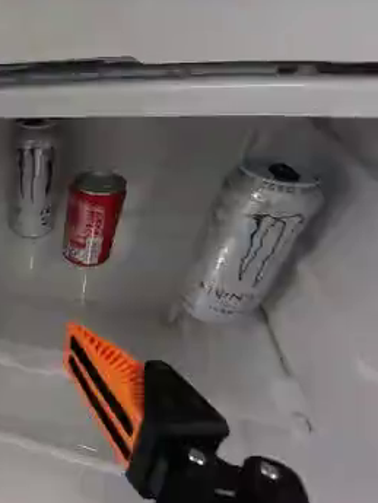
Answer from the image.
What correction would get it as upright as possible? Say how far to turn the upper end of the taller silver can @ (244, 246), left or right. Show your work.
Ends: upper (282, 162); lower (208, 322)
Axis, lower to upper (right, down, forward): (0.25, -0.82, -0.51)
Up: (0.27, -0.78, -0.56)
Result: turn it right by 2 deg
